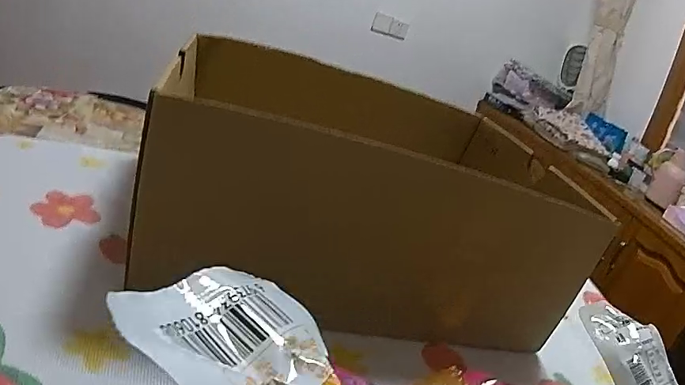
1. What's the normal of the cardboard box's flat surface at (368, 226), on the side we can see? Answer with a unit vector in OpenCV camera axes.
(0.18, 0.47, -0.86)
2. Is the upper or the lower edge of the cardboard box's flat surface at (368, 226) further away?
Lower
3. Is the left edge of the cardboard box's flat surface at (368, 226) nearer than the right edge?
Yes
